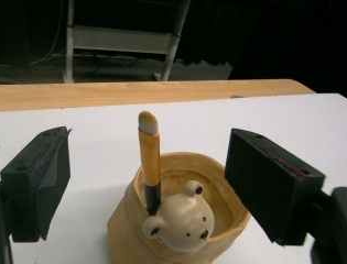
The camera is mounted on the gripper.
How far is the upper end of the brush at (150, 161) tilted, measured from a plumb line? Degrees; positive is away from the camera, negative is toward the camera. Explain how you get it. Ends: upper (147, 111); lower (154, 214)
Axis, lower to upper (right, down, forward): x=0.03, y=-0.65, z=-0.76
Up: x=0.29, y=-0.75, z=-0.59
Result: -15
